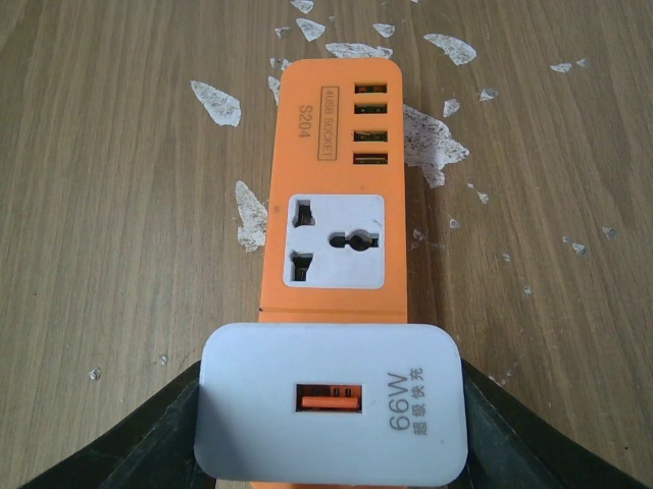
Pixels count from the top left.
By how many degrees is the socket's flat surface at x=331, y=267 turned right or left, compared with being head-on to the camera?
5° left

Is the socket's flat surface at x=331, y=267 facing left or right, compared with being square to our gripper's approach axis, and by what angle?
6° left

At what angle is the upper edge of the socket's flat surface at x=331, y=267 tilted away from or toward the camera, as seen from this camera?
15° away from the camera

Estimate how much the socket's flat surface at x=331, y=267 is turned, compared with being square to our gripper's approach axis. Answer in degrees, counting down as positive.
-44

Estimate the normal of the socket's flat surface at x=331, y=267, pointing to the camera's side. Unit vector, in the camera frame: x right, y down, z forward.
(-0.09, -0.31, -0.95)

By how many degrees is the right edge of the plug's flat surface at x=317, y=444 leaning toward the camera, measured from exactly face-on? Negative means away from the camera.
4

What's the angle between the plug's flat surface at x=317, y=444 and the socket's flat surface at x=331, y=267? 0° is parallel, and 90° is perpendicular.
4°

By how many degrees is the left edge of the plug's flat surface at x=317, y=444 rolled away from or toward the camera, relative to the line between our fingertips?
2° away from the camera

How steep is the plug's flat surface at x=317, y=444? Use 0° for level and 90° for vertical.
4°

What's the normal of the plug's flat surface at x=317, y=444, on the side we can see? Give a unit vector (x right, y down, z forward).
(-0.05, -0.25, -0.97)

